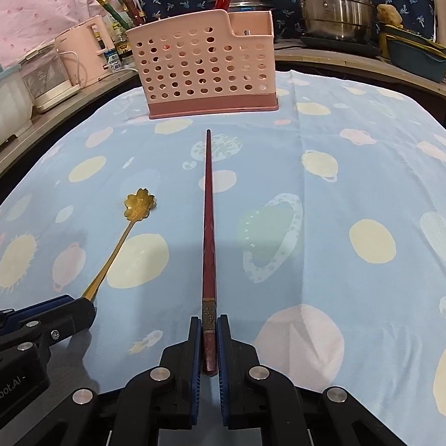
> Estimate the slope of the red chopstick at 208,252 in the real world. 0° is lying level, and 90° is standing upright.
1 degree
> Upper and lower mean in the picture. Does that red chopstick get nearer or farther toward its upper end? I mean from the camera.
Farther
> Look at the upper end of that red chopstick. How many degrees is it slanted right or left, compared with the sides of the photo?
0 degrees
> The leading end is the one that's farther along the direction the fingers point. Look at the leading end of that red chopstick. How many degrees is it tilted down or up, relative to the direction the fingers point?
39 degrees up
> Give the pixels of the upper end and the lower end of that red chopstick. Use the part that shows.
208,129 and 209,376
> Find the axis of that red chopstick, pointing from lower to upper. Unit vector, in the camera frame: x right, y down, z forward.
x=-0.04, y=-0.71, z=0.71
